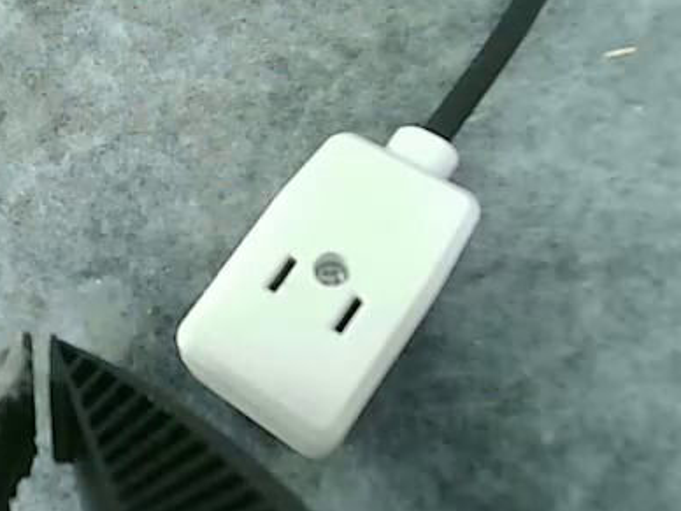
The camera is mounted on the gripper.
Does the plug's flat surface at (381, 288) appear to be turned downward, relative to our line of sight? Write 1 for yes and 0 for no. 0
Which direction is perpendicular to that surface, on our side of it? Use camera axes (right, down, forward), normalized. (0.07, -0.26, -0.96)
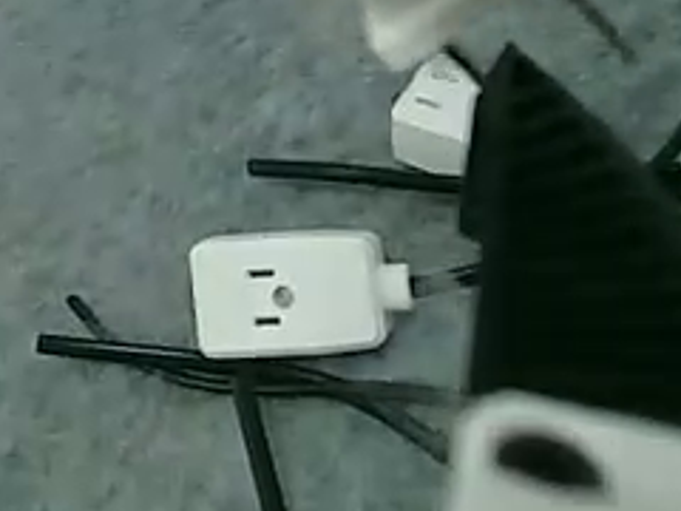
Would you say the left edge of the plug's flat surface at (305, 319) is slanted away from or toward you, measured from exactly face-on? away
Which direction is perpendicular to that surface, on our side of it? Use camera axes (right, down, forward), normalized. (-0.18, -0.03, -0.98)
